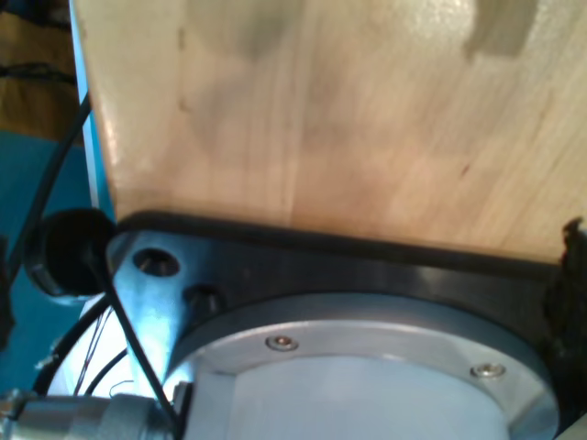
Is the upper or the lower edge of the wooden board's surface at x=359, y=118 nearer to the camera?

upper

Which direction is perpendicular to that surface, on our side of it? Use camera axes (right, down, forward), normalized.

(-0.08, 0.72, -0.69)

